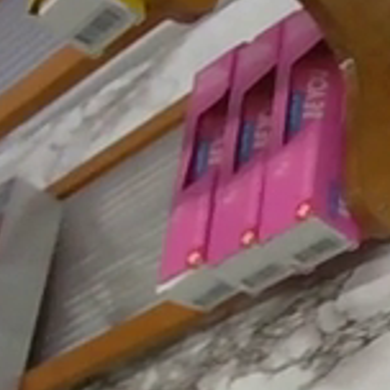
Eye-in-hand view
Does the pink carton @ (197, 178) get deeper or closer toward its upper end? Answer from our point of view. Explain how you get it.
Ends: upper (217, 49); lower (179, 305)
Axis, lower to upper (right, down, forward): x=0.12, y=-0.75, z=0.65
Result: deeper
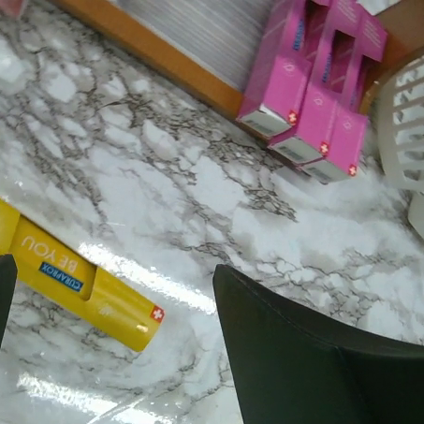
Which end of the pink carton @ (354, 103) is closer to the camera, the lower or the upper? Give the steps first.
Ends: lower (336, 184); upper (375, 9)
Axis, upper to lower (right, down, forward): x=-0.26, y=0.91, z=-0.33
Result: lower
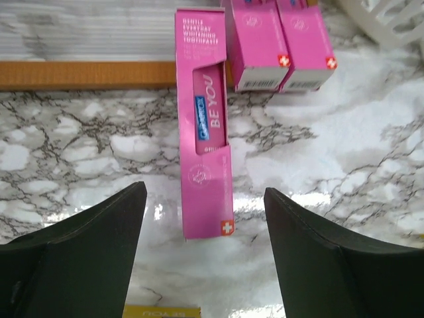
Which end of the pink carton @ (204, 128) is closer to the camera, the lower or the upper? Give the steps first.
Ends: lower (212, 237); upper (195, 8)
Axis, upper to lower (right, down, forward): x=0.08, y=0.99, z=-0.09
Result: lower
